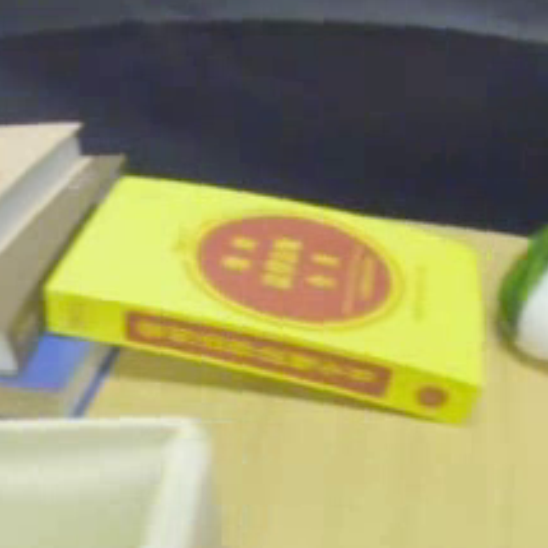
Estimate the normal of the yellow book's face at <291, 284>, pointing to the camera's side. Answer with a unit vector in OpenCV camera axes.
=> (0.14, -0.79, -0.60)
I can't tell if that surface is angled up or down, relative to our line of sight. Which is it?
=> Up
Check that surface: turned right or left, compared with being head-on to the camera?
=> Right
